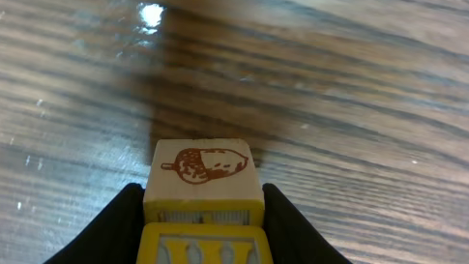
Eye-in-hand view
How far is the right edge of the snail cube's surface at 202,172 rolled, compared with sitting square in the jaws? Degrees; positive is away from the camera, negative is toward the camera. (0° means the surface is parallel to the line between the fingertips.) -2
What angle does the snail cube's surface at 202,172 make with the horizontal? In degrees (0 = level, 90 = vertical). 88 degrees
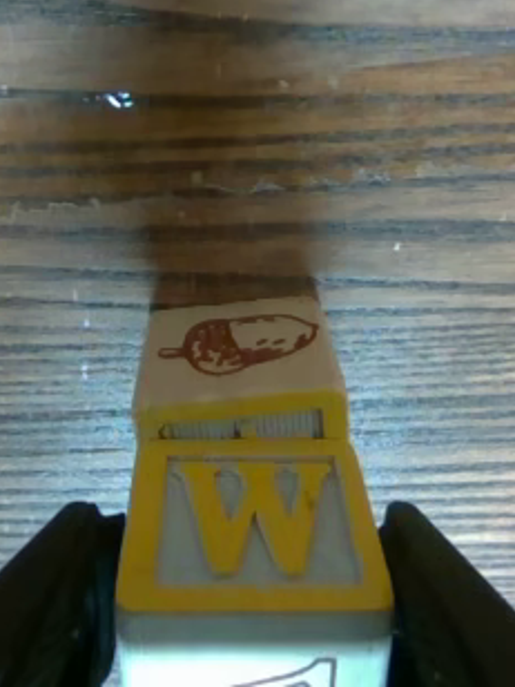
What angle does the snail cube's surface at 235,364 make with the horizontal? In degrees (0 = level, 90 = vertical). 82 degrees
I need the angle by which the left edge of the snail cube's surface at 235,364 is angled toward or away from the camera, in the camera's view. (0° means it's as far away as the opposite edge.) away by 7 degrees
